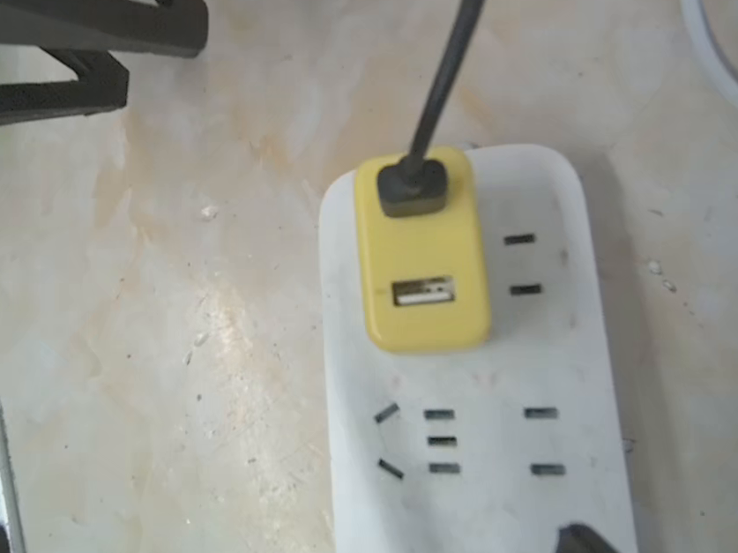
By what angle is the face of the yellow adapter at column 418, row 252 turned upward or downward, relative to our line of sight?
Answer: 2° up
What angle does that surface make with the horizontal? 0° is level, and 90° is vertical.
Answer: 6°
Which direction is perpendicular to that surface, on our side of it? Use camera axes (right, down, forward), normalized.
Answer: x=-0.12, y=-0.01, z=-0.99
